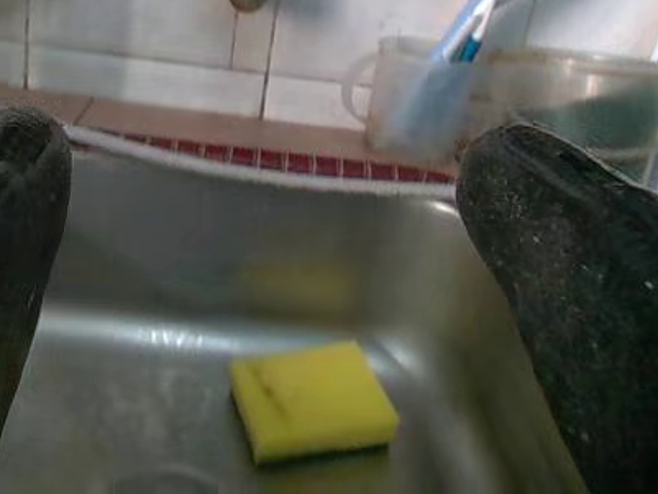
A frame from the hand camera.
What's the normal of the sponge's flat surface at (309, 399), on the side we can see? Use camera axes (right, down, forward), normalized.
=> x=0.15, y=-0.77, z=-0.62
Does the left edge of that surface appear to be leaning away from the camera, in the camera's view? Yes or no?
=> No
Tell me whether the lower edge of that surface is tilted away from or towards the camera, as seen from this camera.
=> Towards the camera
